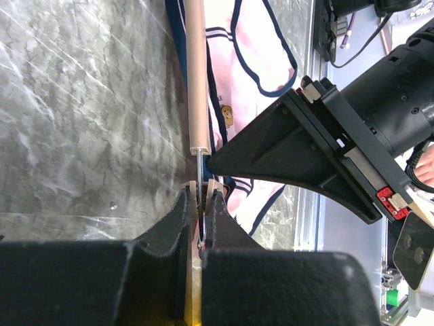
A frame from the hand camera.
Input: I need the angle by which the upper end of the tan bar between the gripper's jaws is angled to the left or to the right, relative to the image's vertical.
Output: Left by 2 degrees
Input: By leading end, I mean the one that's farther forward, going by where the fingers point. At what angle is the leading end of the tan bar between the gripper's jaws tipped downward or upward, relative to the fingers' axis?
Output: Up by 43 degrees
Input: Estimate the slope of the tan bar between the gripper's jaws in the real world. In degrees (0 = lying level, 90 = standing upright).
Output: 1 degree
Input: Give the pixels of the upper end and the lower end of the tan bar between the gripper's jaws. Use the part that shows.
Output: (194, 0) and (201, 154)
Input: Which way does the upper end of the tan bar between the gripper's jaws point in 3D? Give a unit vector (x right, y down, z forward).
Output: [-0.04, -1.00, -0.05]
